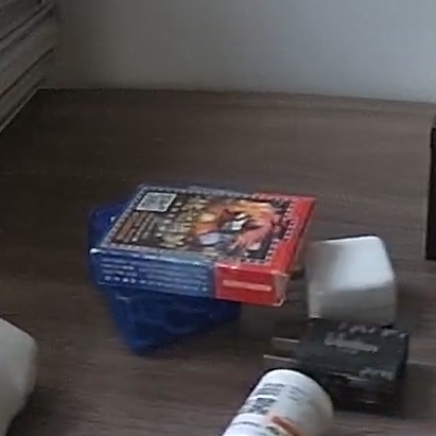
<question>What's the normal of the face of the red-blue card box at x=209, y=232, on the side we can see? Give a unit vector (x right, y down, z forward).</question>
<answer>(-0.09, -0.83, -0.55)</answer>
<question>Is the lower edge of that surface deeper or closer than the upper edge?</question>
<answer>Closer.</answer>
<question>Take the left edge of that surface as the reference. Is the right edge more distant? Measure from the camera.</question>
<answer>No.</answer>
